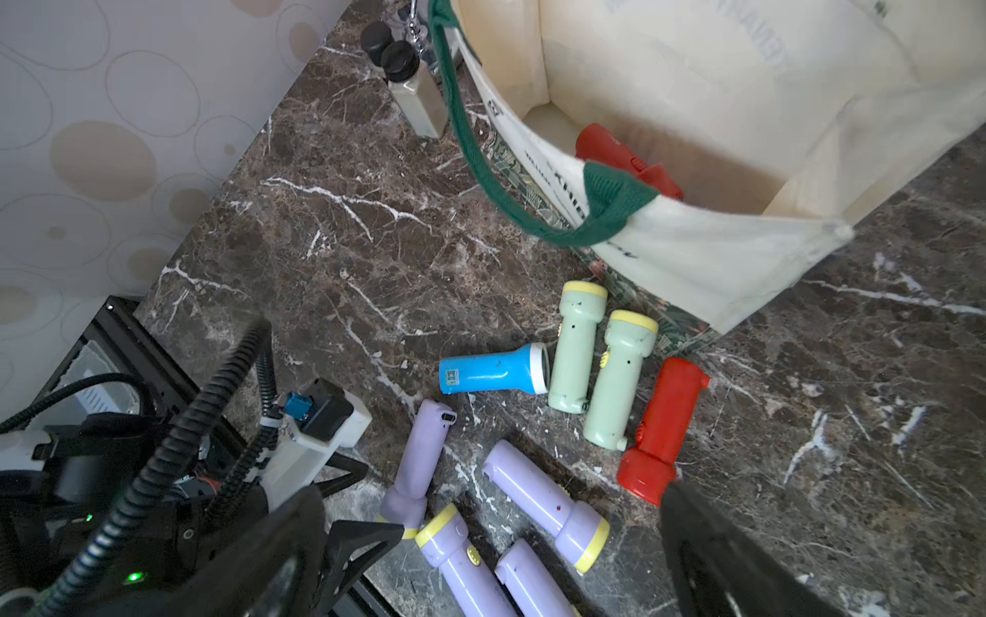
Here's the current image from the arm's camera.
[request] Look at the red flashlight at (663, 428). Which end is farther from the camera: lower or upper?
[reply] The upper end.
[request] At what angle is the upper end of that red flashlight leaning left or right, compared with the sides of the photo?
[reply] Right by 19 degrees.
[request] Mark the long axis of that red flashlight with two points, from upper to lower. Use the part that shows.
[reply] (687, 361) and (639, 497)
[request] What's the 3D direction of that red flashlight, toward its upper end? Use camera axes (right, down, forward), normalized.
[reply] (0.46, -0.86, 0.21)
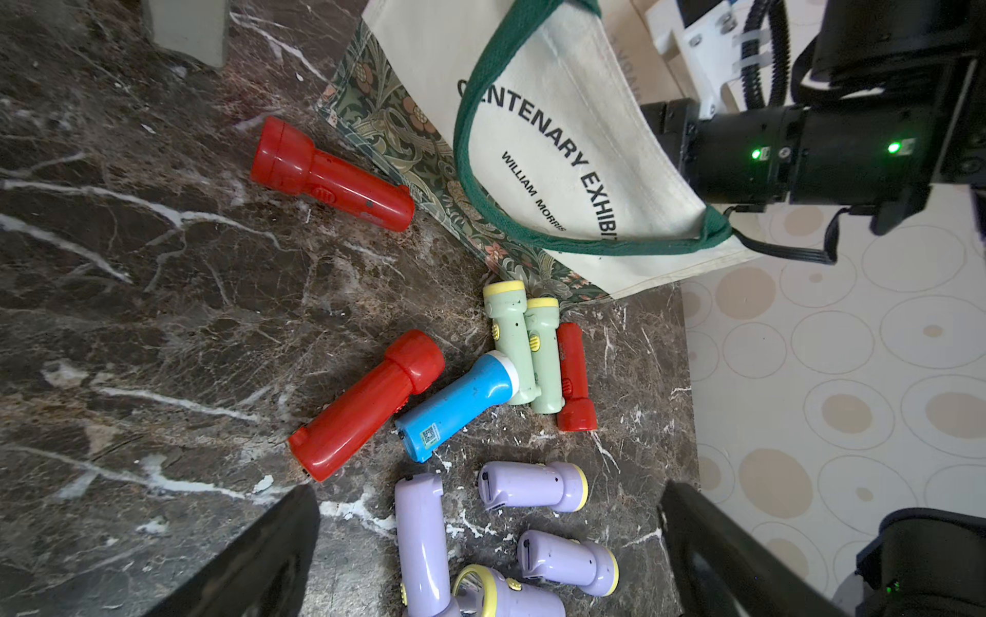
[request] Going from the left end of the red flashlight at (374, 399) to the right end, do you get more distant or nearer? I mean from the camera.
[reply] More distant.
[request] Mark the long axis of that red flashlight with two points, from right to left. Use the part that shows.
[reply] (434, 342) and (303, 467)
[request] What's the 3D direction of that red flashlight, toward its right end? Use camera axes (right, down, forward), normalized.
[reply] (0.60, -0.57, 0.56)
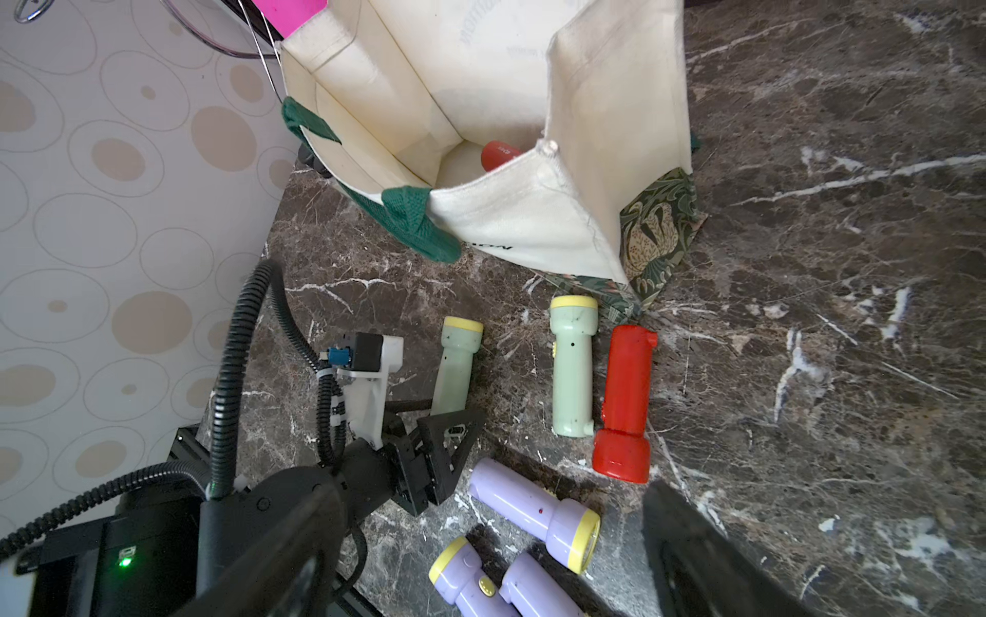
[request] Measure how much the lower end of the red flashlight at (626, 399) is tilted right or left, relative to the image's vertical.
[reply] Left by 4 degrees.
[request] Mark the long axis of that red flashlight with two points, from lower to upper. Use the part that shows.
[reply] (619, 479) and (631, 325)
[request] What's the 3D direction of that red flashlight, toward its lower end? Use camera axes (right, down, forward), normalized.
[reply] (-0.19, 0.95, -0.27)
